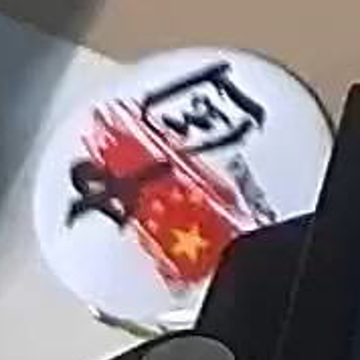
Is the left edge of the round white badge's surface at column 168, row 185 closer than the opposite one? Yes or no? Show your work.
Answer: Normal (right, down, forward): x=-0.32, y=-0.49, z=-0.81
Result: no
